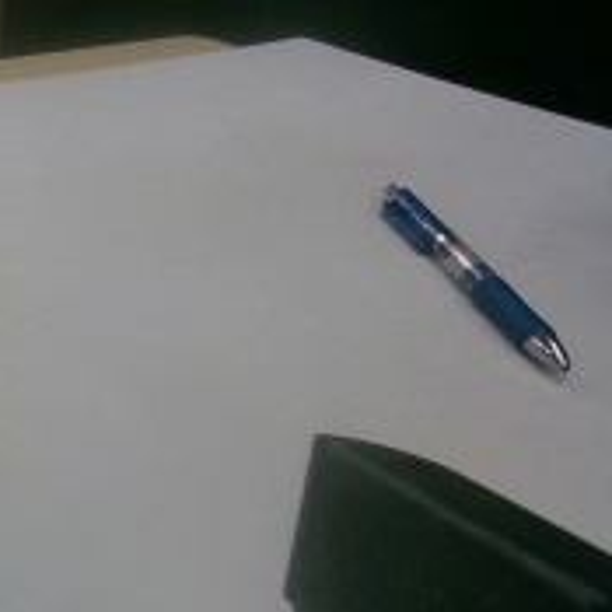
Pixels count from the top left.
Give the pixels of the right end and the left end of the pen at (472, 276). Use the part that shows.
(569, 368) and (383, 192)

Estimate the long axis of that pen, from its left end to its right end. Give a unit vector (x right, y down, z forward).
[0.33, 0.54, -0.77]

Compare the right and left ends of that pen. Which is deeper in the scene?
left

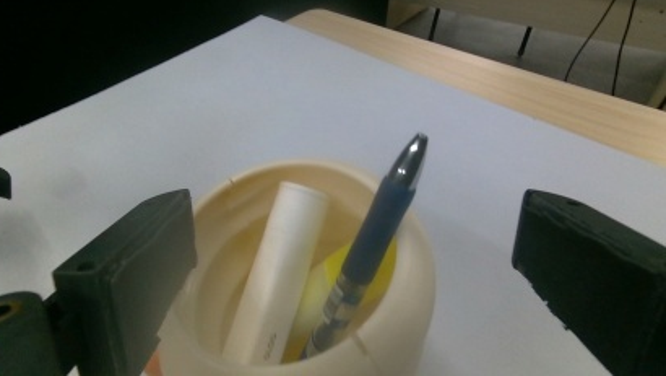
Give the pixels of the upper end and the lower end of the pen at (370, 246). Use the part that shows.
(423, 134) and (312, 365)

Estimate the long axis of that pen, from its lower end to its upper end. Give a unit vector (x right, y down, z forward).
[0.35, -0.87, -0.35]

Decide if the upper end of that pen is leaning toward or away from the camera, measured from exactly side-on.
toward

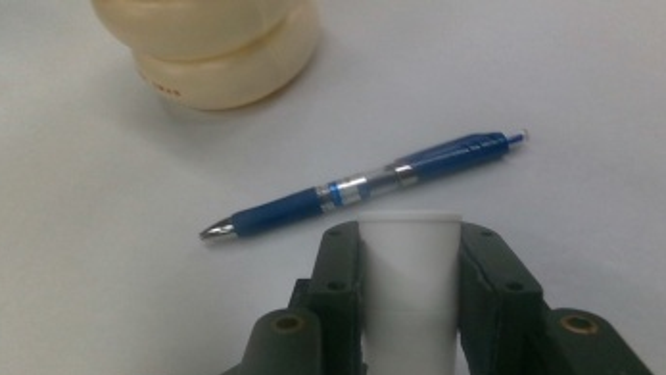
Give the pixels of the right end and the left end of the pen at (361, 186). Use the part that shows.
(524, 133) and (201, 238)

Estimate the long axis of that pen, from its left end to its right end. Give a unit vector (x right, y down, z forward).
[0.95, -0.31, 0.01]

